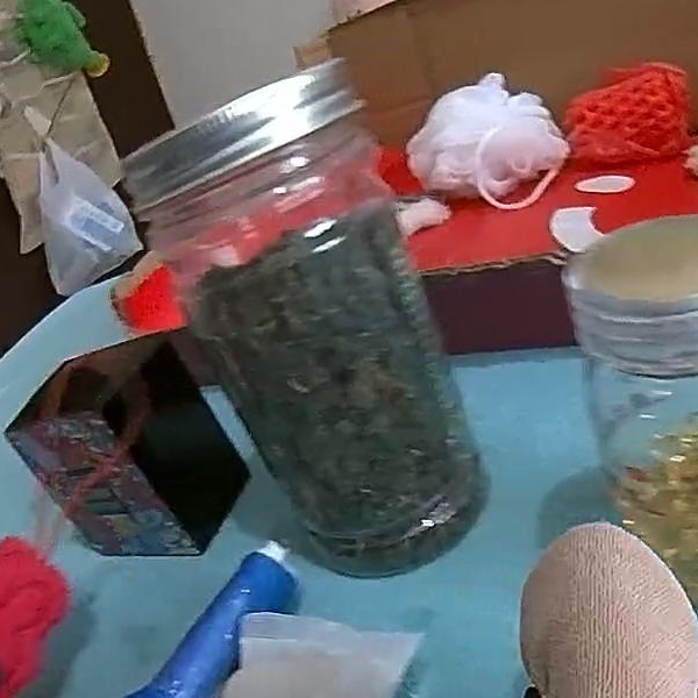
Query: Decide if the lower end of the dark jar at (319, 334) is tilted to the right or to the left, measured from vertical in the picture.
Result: To the right
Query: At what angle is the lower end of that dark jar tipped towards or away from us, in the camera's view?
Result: 22° away from us
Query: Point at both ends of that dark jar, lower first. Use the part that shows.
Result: (428, 560) and (226, 104)
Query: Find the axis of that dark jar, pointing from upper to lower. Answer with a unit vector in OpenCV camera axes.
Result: x=0.39, y=0.84, z=0.37
